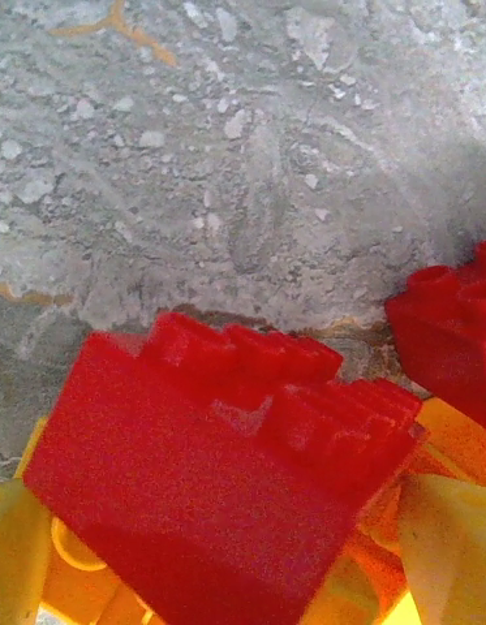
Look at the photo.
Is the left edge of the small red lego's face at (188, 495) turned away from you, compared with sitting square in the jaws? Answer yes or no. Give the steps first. Normal (right, down, forward): (-0.27, 0.00, -0.96)
Line between the fingertips: (1.00, 0.00, 0.04)
Result: yes
